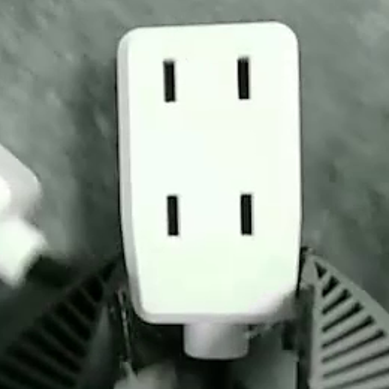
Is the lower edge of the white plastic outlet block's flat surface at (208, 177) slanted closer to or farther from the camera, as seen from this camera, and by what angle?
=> 5 deg farther from the camera
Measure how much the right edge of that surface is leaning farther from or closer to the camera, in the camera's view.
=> 3 deg closer to the camera
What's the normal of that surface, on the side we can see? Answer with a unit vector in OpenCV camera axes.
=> [-0.08, 0.11, -0.99]
